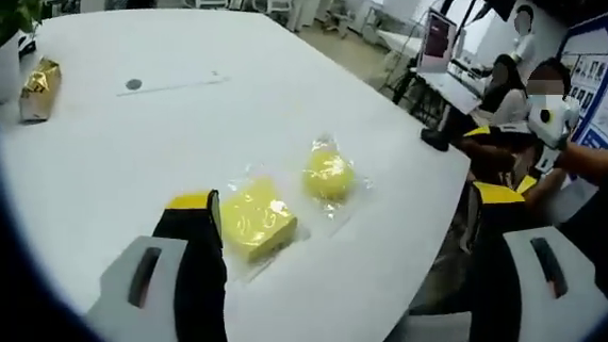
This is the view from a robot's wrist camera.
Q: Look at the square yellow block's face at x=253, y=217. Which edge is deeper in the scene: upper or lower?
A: upper
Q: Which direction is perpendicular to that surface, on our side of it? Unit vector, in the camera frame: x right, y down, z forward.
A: [0.25, -0.63, -0.74]
